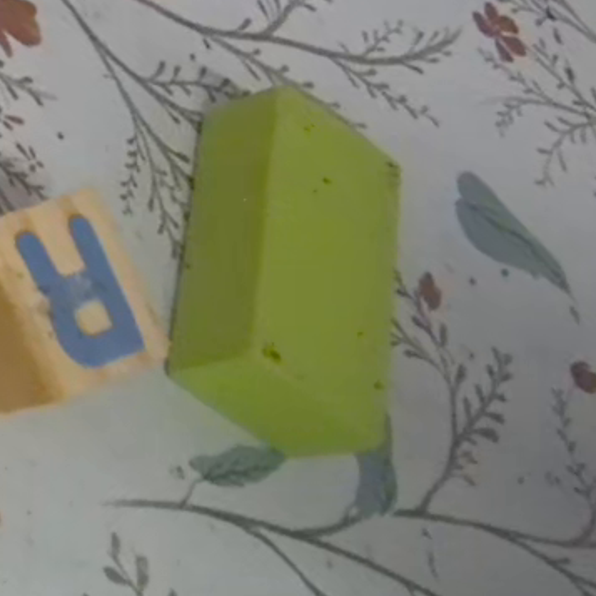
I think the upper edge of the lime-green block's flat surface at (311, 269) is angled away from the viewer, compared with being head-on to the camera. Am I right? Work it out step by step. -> Normal (right, down, forward): x=0.82, y=-0.28, z=-0.51
Result: yes
